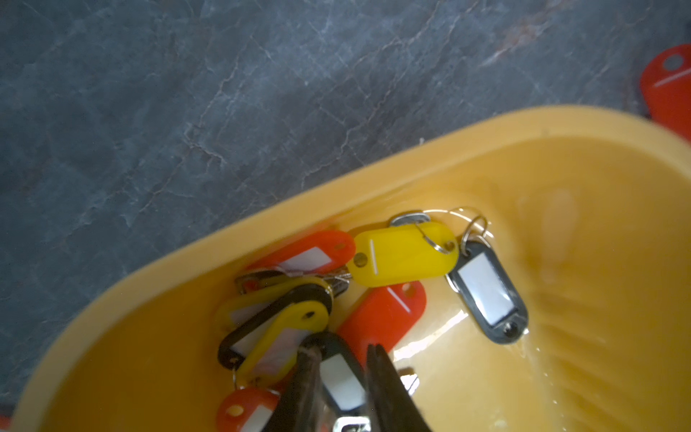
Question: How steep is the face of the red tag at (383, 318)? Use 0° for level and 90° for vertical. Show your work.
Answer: Normal (right, down, forward): (0.04, 0.03, -1.00)
Up: (0.06, 0.03, -1.00)
Result: 1 degree.

